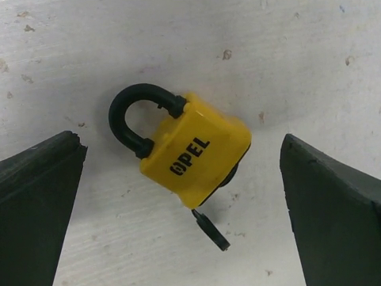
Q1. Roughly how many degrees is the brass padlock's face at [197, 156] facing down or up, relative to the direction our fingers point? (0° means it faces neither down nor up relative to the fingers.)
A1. Up by 34°.

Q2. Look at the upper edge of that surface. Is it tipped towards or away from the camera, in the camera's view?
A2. Towards the camera.

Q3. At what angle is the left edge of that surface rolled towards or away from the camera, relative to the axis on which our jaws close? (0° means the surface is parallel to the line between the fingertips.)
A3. Towards the camera by 2°.

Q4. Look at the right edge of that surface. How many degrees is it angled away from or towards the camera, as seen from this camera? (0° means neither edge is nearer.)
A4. Away from the camera by 3°.

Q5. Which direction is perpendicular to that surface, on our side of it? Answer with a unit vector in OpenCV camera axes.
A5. [0.03, 0.40, -0.92]

